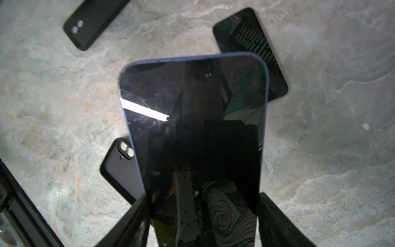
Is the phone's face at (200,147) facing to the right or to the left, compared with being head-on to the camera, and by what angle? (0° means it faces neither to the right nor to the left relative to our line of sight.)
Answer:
0 deg
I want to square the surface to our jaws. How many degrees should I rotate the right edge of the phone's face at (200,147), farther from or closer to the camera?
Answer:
Turn it 1 deg closer to the camera
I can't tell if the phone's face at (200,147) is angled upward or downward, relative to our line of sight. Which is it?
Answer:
Down
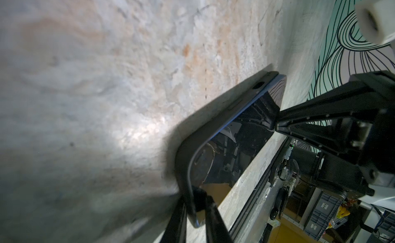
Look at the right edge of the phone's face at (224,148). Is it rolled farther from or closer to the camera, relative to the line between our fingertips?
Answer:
Farther
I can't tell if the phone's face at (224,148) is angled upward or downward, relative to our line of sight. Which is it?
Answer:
Down
